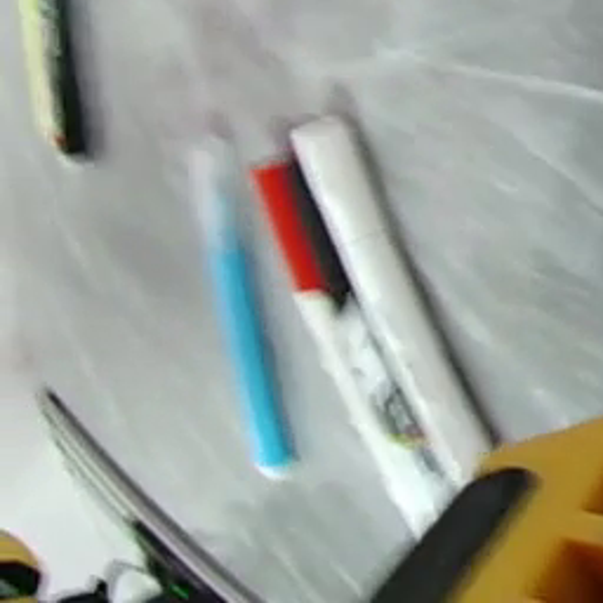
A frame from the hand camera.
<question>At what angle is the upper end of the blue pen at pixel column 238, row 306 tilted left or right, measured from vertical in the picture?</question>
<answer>12 degrees left</answer>
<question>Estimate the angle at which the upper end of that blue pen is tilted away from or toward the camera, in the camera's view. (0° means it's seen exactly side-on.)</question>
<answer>30 degrees toward</answer>
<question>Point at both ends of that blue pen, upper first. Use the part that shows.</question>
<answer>column 210, row 130 and column 283, row 476</answer>
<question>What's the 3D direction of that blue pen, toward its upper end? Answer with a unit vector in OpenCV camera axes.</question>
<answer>[-0.10, -0.87, -0.48]</answer>
